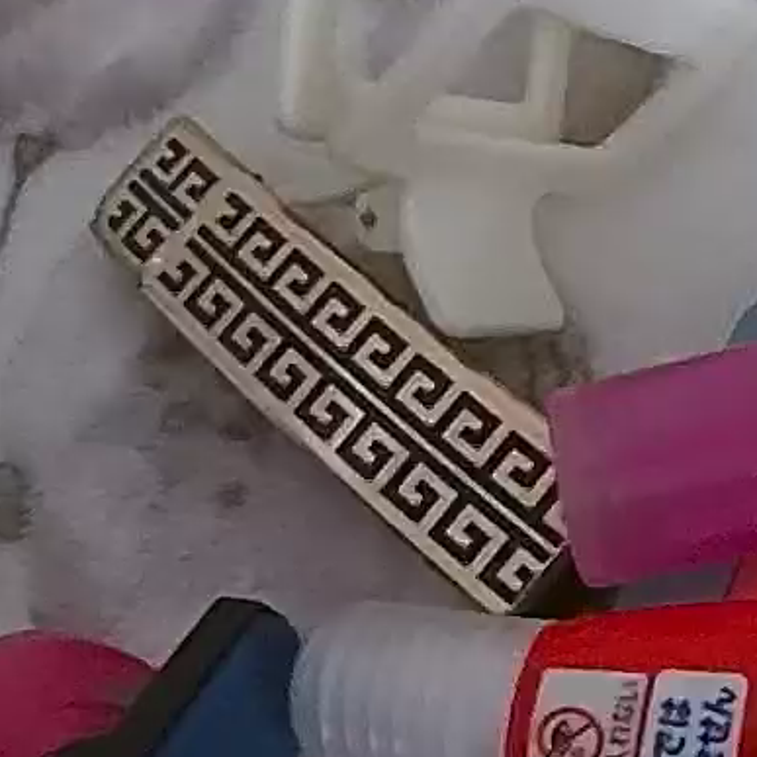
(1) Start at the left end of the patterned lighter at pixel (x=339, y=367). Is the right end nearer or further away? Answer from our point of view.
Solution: nearer
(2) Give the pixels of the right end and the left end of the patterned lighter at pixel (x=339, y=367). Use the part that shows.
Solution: (x=558, y=561) and (x=131, y=162)
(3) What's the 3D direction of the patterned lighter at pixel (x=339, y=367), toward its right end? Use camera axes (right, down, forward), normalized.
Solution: [0.66, 0.58, -0.47]
